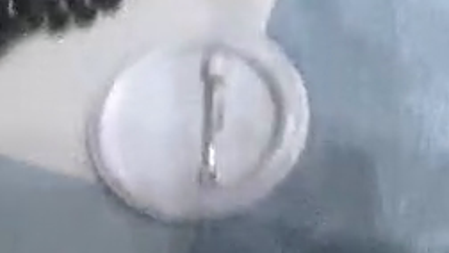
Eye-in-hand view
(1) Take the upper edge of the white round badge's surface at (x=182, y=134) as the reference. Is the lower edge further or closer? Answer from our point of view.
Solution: closer
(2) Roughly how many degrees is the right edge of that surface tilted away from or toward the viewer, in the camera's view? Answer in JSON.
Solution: {"direction": "toward", "degrees": 15}
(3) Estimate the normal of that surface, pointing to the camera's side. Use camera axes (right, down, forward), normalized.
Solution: [-0.22, -0.23, -0.95]
